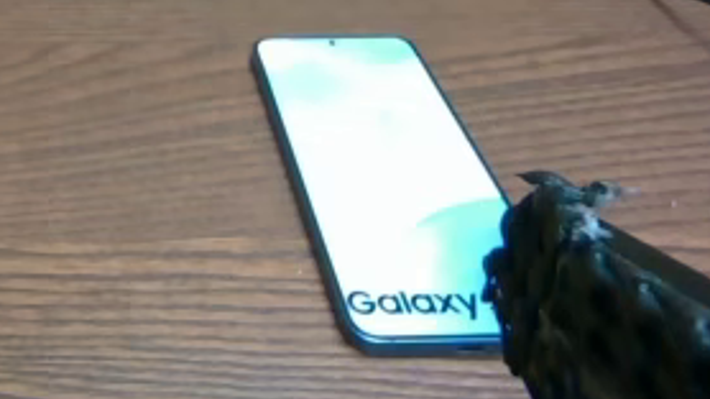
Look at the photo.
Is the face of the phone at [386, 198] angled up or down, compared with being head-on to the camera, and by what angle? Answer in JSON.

{"direction": "up", "degrees": 44}

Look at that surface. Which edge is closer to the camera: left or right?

left

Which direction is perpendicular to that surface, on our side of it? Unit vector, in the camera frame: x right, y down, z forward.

(0.20, -0.68, -0.71)

